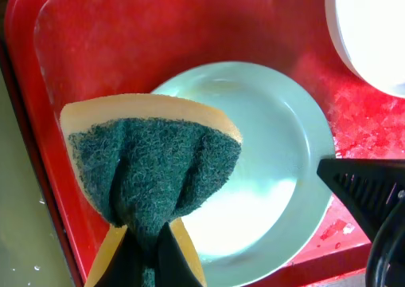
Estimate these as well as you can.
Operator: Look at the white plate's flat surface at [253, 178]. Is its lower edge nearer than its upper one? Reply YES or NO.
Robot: NO
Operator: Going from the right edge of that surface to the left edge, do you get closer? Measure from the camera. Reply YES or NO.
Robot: YES
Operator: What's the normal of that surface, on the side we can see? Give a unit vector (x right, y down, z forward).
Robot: [0.31, 0.19, -0.93]
